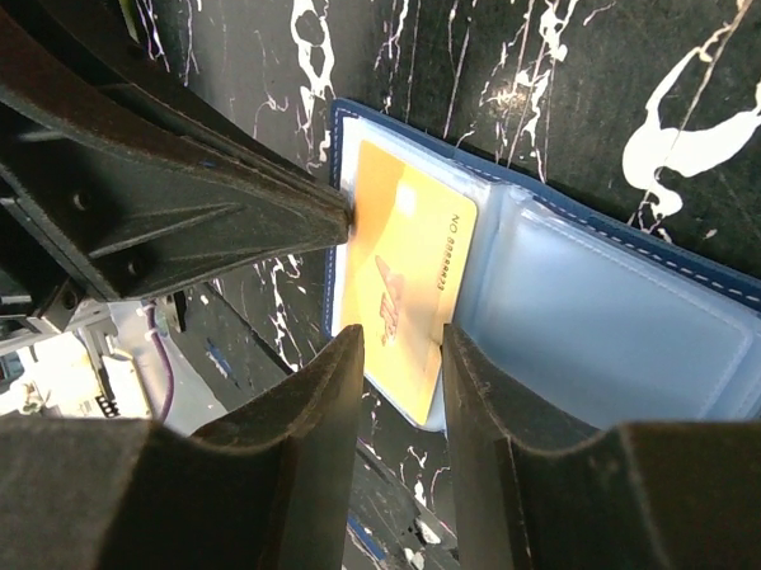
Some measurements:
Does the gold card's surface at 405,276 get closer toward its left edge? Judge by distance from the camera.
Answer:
no
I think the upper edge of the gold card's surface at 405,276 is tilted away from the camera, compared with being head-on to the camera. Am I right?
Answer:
no
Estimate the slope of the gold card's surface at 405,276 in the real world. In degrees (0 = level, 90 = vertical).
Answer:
5°
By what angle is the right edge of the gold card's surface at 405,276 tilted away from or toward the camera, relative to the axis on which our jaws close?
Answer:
toward by 48°
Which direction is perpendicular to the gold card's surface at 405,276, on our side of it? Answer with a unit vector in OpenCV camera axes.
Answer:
[-0.78, 0.26, -0.57]
